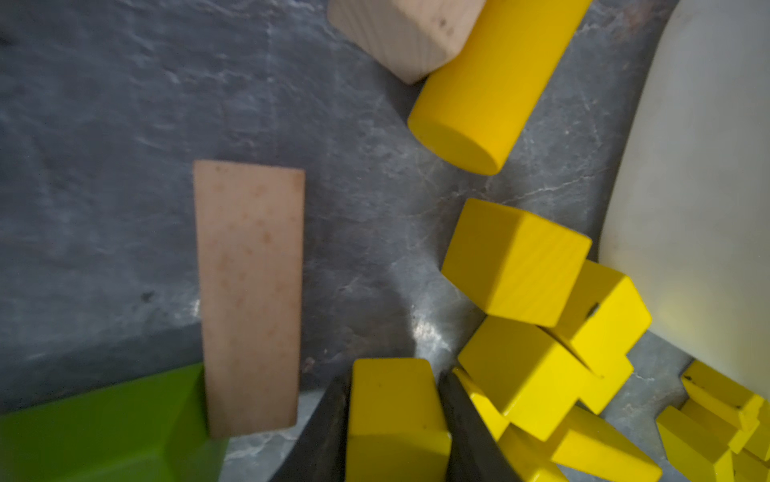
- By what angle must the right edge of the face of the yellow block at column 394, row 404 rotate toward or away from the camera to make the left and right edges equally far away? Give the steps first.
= Normal (right, down, forward): x=0.03, y=-0.97, z=-0.25
Result: turn it 4° toward the camera
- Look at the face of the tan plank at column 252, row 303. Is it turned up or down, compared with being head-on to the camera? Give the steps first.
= Normal (right, down, forward): x=0.27, y=0.27, z=-0.93
Result: down
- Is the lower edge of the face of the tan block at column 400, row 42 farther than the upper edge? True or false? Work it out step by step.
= Normal (right, down, forward): x=-0.48, y=0.88, z=0.08
Result: true
